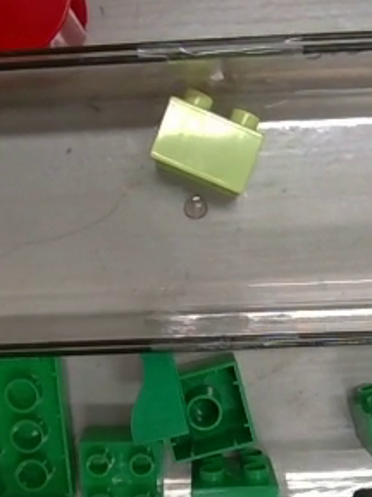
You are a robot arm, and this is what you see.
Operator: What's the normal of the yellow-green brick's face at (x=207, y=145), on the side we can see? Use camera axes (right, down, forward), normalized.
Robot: (-0.02, 0.01, -1.00)
